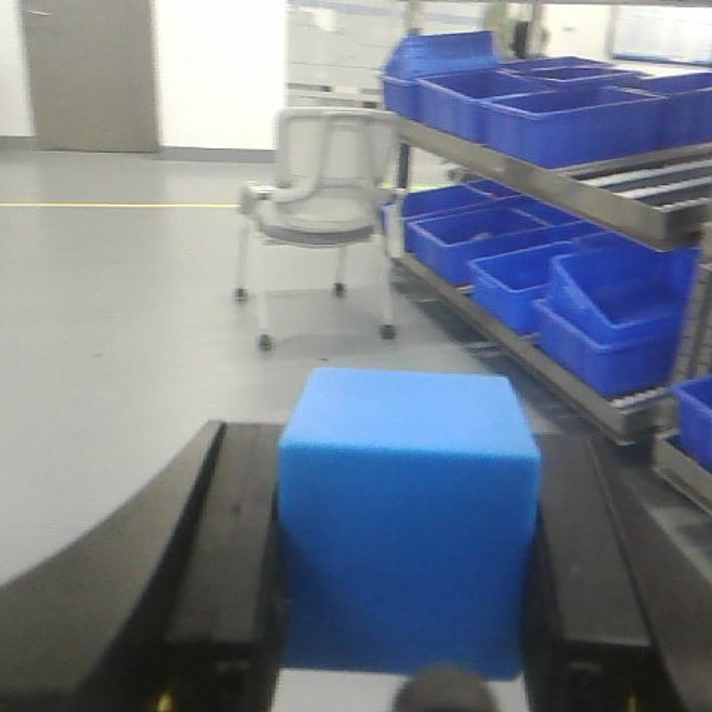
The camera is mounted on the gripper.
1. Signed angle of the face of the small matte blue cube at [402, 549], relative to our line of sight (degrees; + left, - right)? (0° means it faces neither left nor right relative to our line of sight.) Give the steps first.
Normal (right, down, forward): x=-0.11, y=0.40, z=-0.91
Result: 4
